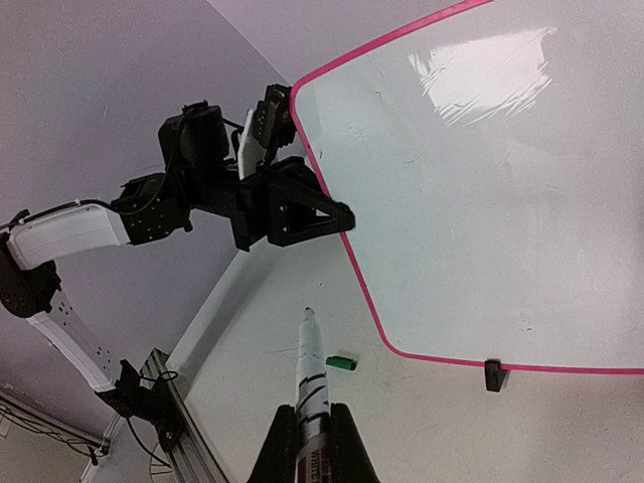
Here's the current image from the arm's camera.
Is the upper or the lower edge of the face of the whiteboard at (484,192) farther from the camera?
Lower.
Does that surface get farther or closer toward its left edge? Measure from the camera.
Farther.
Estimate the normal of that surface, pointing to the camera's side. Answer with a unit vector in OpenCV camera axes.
(-0.59, 0.54, -0.60)
